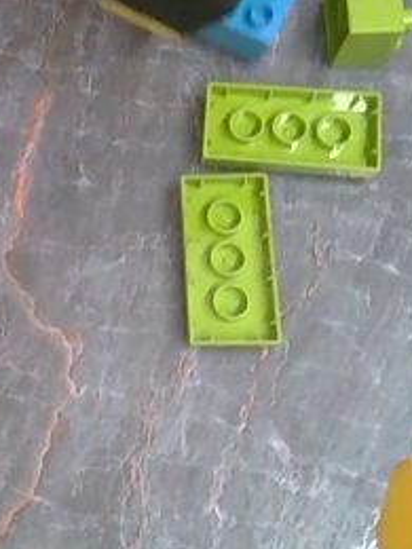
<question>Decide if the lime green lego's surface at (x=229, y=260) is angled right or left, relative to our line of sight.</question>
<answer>Right</answer>
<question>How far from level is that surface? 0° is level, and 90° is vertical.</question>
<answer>1°</answer>
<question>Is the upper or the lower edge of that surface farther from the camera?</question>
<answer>The upper edge</answer>
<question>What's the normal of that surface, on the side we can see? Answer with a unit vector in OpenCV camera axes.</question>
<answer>[0.12, -0.21, -0.97]</answer>
